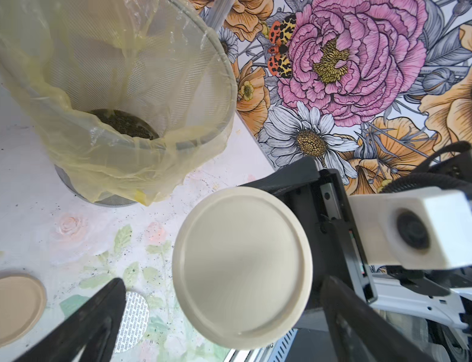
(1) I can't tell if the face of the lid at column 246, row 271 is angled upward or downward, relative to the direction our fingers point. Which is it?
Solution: up
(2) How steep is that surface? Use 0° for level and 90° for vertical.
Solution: 34°
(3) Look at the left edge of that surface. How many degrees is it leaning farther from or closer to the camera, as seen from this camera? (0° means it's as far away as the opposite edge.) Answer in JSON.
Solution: {"direction": "closer", "degrees": 4}
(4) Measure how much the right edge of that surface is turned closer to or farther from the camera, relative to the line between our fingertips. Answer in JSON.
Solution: {"direction": "closer", "degrees": 1}
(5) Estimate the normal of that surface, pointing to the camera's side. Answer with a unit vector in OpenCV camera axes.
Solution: x=0.03, y=-0.25, z=-0.97
